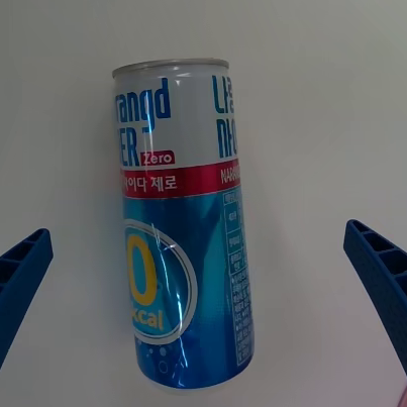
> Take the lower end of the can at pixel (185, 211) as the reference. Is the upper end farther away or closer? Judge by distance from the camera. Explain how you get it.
Ends: upper (178, 59); lower (192, 389)
Axis, lower to upper (right, down, forward): [-0.04, -0.98, -0.18]
Result: closer
